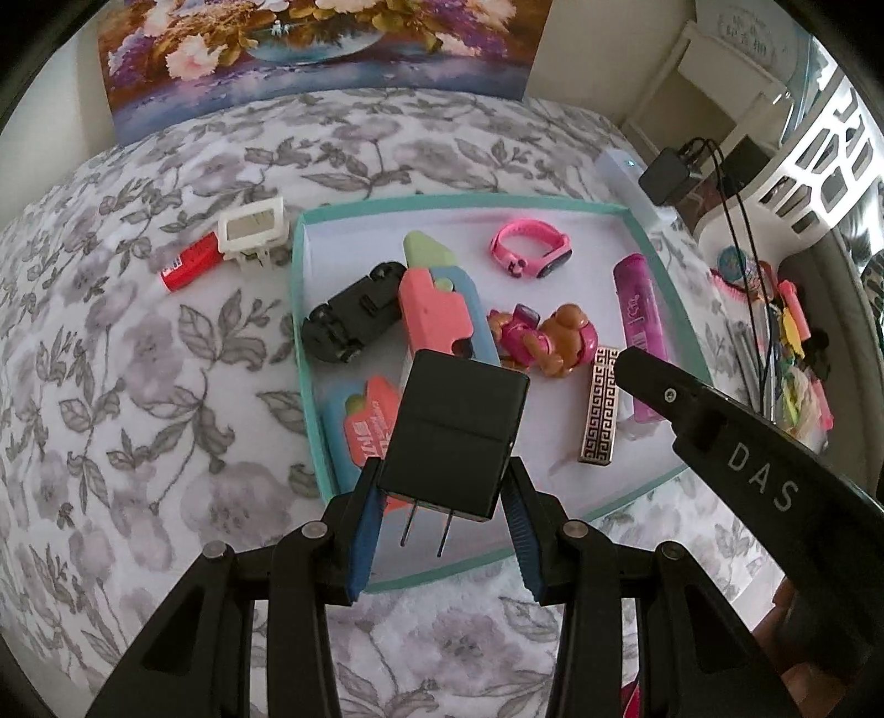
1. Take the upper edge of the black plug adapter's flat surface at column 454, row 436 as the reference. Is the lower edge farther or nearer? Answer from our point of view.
nearer
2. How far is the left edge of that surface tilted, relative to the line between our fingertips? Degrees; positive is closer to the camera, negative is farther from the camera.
-2
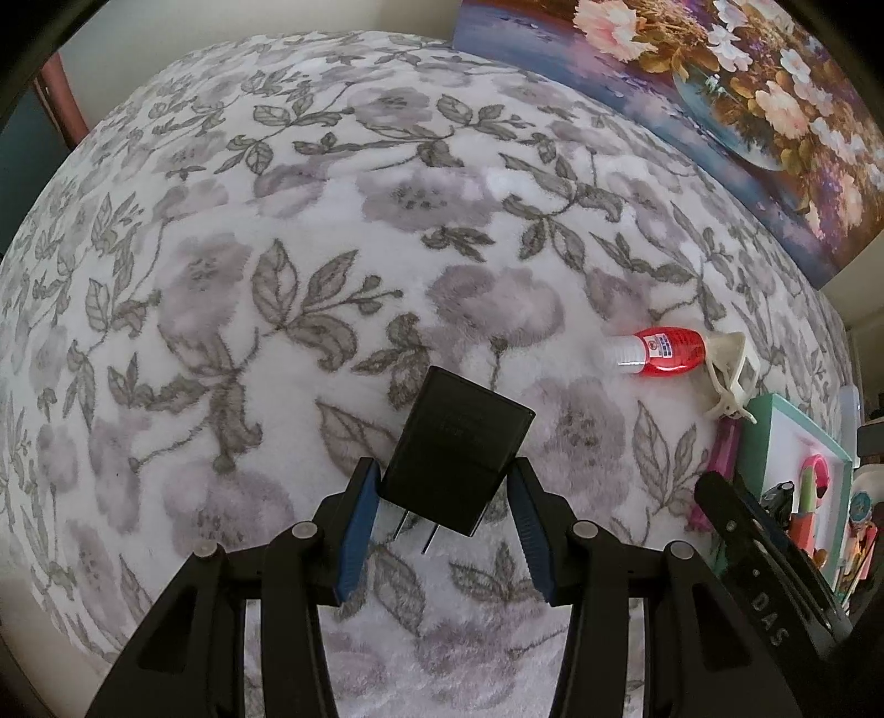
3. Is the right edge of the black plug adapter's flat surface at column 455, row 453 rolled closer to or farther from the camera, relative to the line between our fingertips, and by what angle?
2 degrees closer to the camera
